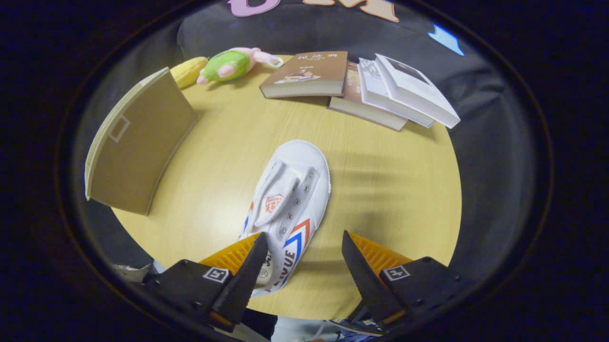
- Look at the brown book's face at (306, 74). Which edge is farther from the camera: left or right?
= Left
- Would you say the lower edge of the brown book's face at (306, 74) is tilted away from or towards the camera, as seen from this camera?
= Towards
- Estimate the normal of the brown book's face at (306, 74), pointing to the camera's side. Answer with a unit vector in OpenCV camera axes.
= (-0.21, -0.42, -0.88)
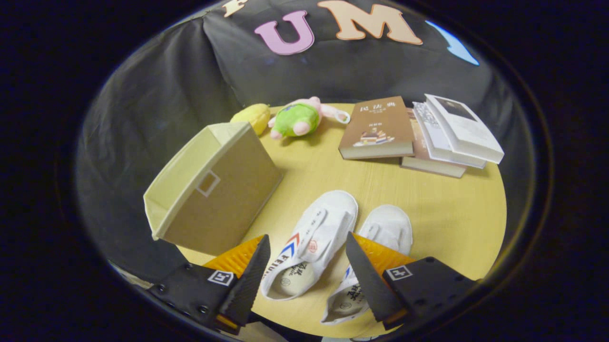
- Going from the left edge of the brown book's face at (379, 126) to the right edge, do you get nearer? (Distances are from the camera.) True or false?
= True
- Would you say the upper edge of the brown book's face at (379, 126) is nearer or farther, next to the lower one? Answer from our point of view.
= Farther
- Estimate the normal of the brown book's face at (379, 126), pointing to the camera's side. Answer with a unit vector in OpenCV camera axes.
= (-0.50, -0.65, -0.57)
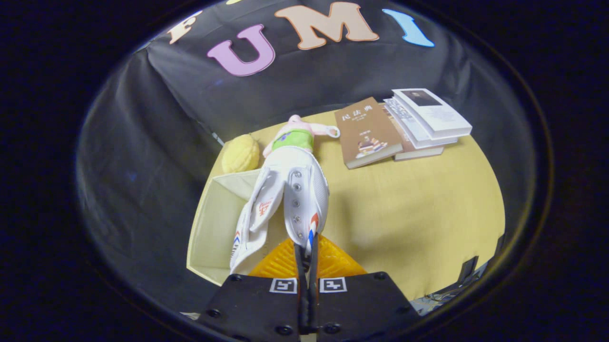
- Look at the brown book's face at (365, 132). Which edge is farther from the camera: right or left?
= Left
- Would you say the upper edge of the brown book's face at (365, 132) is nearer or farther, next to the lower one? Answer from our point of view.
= Farther
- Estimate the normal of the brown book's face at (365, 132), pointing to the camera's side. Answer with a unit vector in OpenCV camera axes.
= (-0.60, -0.47, -0.65)
